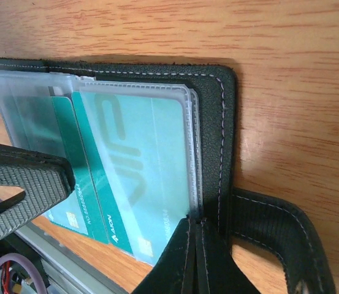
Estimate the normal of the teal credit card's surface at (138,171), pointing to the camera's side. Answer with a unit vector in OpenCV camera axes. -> (-0.57, 0.37, -0.73)
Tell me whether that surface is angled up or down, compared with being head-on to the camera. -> down
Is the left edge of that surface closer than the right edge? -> no
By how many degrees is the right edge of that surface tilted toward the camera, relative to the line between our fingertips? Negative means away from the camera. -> 29
